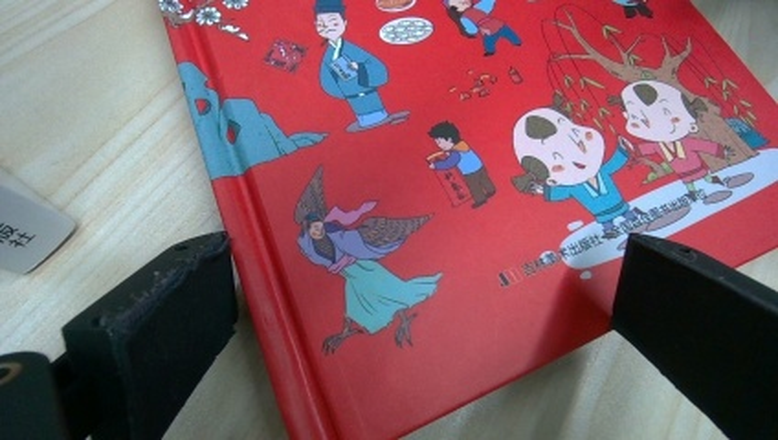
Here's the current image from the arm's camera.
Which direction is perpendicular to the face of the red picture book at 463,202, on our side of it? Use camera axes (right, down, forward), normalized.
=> [0.10, -0.34, -0.94]
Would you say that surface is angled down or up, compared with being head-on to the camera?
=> up
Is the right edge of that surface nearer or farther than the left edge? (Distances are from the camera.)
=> farther
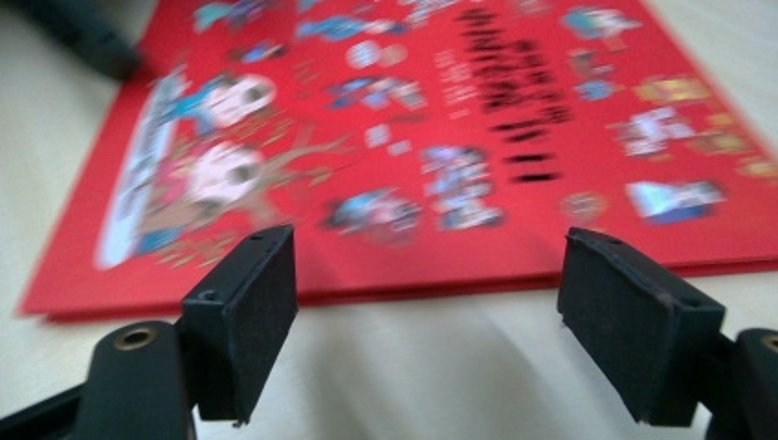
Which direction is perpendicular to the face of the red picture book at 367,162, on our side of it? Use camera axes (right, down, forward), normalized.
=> [0.01, -0.54, -0.84]
